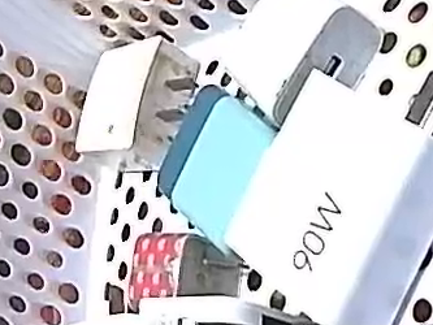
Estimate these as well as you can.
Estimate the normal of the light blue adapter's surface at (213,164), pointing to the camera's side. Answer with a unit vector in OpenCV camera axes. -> x=-0.70, y=-0.31, z=-0.64
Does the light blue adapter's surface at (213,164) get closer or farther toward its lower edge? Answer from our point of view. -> closer
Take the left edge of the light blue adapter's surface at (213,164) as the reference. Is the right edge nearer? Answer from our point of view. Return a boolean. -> true
